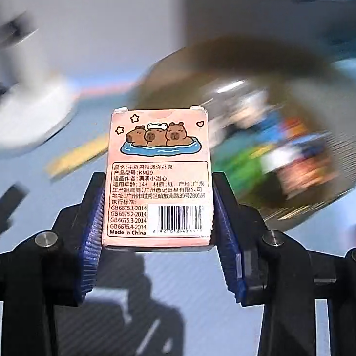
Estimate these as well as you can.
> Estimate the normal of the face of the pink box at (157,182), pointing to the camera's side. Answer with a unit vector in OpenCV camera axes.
x=-0.02, y=-0.31, z=-0.95
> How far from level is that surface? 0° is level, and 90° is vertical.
18°.
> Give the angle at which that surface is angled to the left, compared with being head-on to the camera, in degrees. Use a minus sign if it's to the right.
5
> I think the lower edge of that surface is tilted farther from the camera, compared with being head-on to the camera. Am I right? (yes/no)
No.
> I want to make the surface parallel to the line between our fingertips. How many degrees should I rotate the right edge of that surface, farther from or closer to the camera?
Turn it 5° farther from the camera.
